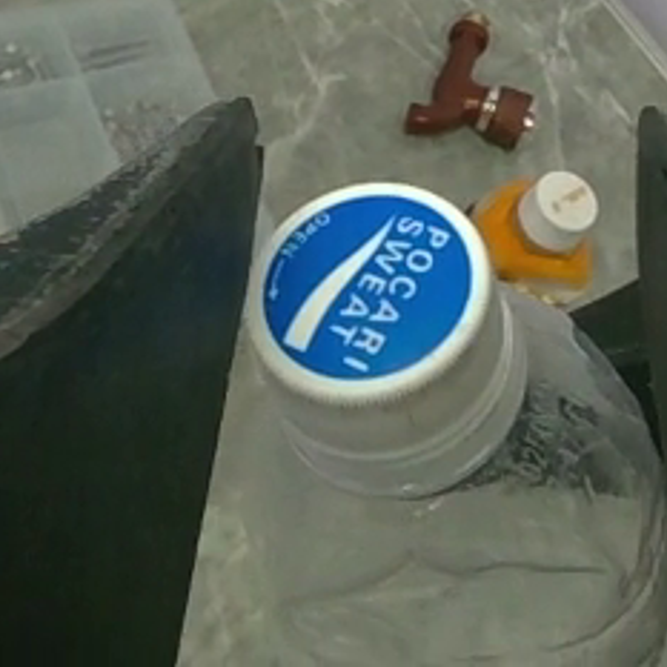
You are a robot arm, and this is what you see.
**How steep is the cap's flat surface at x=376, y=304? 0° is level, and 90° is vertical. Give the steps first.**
Normal (right, down, forward): [-0.21, -0.41, -0.89]
Up: [0.31, -0.40, -0.86]
Result: 30°

